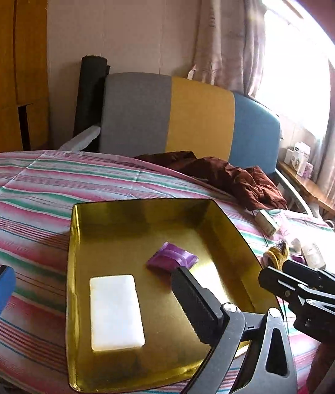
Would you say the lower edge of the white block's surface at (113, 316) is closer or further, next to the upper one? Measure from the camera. closer
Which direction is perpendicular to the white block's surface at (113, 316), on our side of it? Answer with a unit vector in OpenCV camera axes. [0.22, -0.84, -0.49]
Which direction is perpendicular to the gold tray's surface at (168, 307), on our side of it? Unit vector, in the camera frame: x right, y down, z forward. [0.22, -0.82, -0.52]
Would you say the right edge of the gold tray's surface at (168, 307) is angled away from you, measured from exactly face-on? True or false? true
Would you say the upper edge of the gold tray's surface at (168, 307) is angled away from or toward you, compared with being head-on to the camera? away
